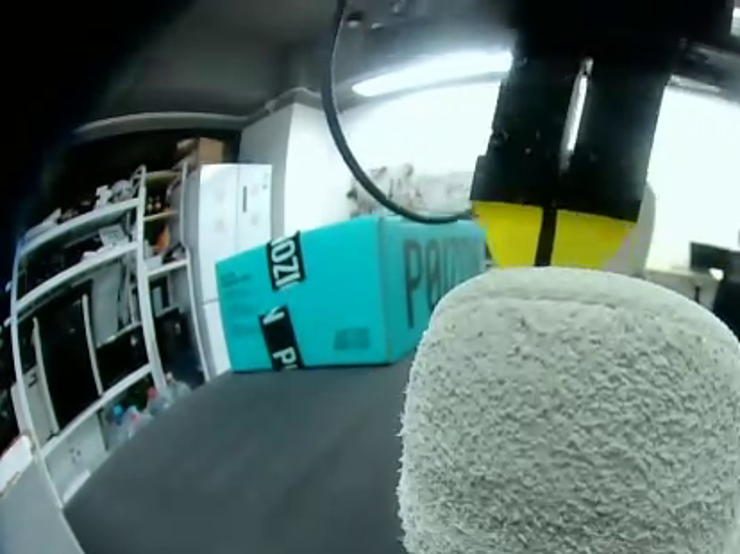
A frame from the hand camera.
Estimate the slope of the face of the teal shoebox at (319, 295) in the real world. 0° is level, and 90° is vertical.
89 degrees.
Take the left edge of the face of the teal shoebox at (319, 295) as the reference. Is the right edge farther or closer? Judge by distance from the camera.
Closer.
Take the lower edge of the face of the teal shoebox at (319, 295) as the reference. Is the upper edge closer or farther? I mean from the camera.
Closer.
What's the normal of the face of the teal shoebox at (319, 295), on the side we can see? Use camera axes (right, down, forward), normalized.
(-0.49, 0.13, -0.86)
